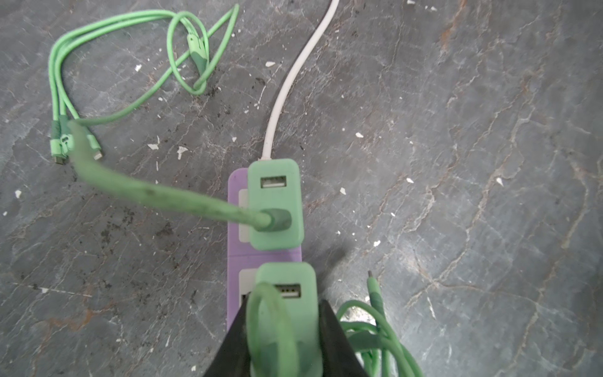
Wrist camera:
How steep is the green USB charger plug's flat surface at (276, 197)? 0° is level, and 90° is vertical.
5°
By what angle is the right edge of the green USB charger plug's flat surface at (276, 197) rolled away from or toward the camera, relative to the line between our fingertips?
away by 1°
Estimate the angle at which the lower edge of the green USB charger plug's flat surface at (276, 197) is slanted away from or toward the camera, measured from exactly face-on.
toward by 14°
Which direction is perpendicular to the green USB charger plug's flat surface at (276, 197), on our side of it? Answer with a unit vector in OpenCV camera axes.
x=0.09, y=-0.29, z=-0.95
